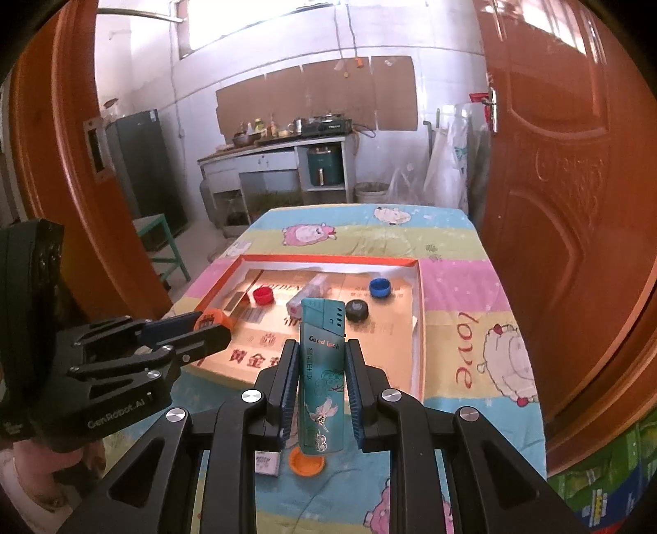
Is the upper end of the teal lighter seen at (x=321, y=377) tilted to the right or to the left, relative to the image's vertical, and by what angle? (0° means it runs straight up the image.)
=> To the right by 1°
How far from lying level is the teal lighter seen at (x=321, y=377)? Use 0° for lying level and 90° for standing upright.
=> 28°
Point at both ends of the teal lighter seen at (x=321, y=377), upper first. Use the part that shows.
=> (x=322, y=298) and (x=320, y=455)
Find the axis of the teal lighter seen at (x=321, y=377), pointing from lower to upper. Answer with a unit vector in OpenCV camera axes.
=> (0.00, -0.89, 0.46)
